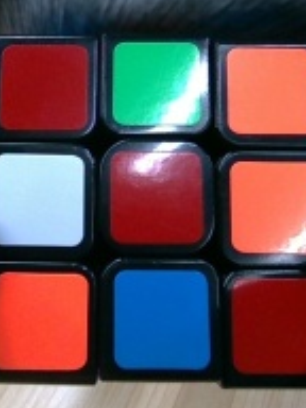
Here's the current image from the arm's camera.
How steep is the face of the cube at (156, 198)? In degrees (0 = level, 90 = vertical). 43 deg
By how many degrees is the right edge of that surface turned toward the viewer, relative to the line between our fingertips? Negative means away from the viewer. 5
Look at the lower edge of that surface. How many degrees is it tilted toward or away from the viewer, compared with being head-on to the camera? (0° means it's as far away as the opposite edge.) 4 deg toward the viewer
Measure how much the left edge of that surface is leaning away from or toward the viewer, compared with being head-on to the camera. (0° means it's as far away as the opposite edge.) 2 deg toward the viewer
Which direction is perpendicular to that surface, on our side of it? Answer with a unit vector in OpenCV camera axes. [0.03, -0.06, -1.00]
